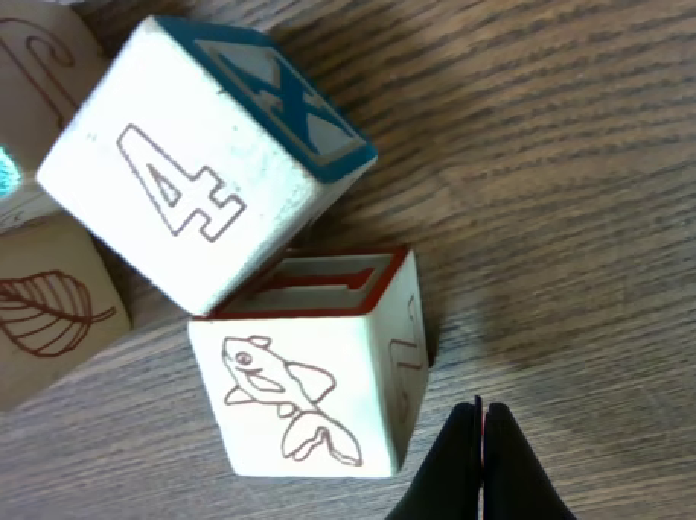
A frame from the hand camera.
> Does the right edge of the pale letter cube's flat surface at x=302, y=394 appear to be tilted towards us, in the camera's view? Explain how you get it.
Normal (right, down, forward): (-0.33, 0.37, -0.87)
Result: Yes
